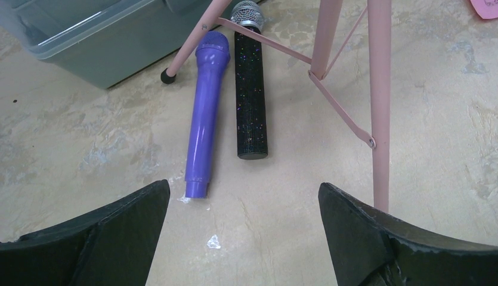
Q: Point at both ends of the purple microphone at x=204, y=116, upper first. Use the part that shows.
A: x=214, y=31 and x=194, y=198
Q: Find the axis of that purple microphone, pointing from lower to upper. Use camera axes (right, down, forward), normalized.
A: [0.08, -0.97, 0.22]
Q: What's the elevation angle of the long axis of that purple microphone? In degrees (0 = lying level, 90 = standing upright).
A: 4°
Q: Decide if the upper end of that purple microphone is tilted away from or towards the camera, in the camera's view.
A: away from the camera
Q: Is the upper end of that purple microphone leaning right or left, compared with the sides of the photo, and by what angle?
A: right by 7°
